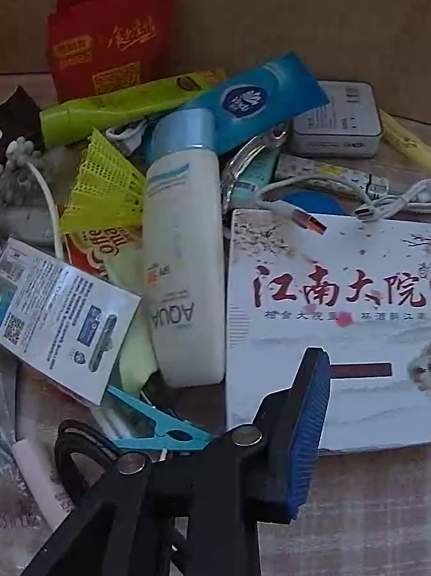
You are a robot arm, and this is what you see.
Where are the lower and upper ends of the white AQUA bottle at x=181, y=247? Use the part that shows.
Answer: x=197, y=385 and x=183, y=107
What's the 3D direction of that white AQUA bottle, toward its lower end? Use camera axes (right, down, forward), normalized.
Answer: x=0.10, y=0.97, z=-0.21
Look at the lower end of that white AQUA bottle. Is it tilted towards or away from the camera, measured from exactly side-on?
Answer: towards
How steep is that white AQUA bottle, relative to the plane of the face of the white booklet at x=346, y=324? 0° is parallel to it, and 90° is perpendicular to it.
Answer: 6 deg
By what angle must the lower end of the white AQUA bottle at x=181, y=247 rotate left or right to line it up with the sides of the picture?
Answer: turn it 3 deg left
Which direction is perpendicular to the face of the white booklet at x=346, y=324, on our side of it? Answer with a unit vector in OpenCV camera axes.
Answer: x=-0.05, y=-0.31, z=-0.95
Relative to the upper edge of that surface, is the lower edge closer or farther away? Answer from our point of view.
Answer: closer
